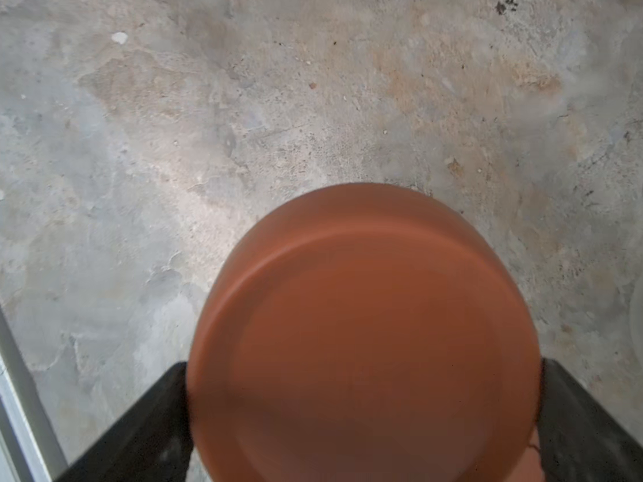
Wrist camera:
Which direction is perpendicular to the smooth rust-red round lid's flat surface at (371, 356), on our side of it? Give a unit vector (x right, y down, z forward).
x=-0.07, y=0.40, z=-0.91
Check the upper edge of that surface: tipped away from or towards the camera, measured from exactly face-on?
towards the camera
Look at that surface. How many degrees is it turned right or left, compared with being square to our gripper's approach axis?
2° right
